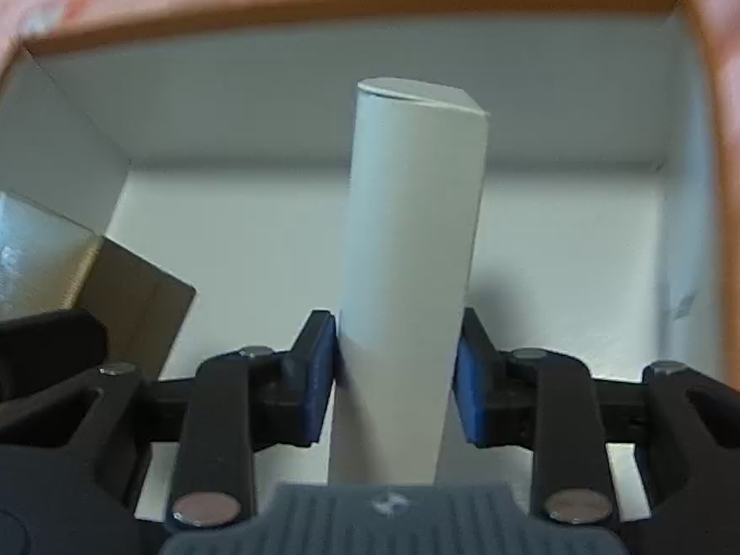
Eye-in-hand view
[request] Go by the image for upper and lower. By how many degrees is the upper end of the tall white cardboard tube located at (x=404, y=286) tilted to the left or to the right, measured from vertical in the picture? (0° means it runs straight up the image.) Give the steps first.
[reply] Ends: upper (x=426, y=81); lower (x=381, y=489)
Result: to the right by 6 degrees
